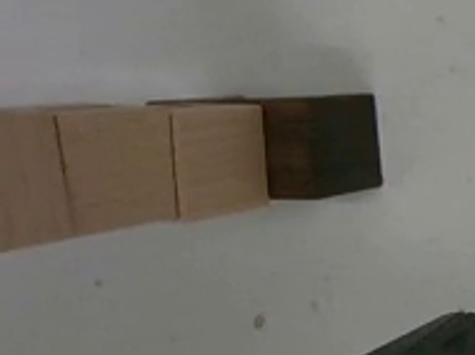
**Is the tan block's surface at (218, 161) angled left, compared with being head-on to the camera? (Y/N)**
N

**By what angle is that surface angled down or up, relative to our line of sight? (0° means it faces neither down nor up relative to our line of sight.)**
Down by 2°.

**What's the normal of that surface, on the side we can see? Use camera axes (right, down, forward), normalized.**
x=0.70, y=0.03, z=-0.72

